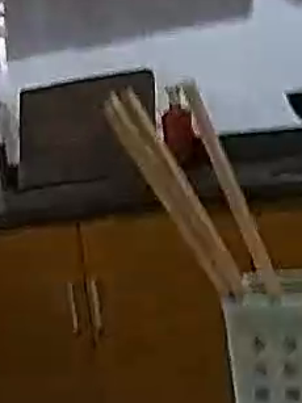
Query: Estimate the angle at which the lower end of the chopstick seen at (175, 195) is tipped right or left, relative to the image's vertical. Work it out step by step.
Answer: Ends: lower (238, 297); upper (114, 94)
Result: 31 degrees right
